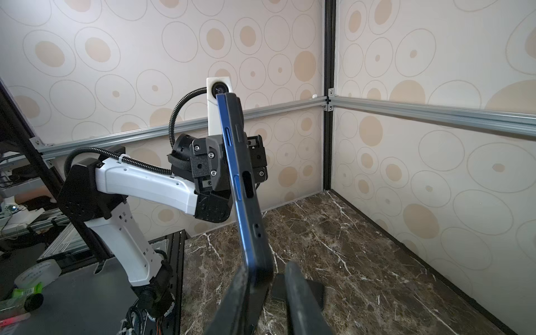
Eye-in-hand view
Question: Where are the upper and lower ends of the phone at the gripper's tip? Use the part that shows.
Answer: x=225, y=93 and x=263, y=285

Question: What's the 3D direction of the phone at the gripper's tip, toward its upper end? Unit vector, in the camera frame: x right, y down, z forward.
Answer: (-0.25, -0.82, 0.51)

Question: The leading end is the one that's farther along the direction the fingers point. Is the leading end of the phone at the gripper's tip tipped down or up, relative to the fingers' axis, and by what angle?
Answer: Up by 31 deg

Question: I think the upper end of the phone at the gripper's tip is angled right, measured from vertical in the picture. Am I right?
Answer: No

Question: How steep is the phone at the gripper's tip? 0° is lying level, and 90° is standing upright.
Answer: 33 deg

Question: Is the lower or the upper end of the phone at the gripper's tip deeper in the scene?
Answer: The upper end

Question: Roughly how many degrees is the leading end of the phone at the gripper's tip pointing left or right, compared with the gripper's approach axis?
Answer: Left by 16 deg

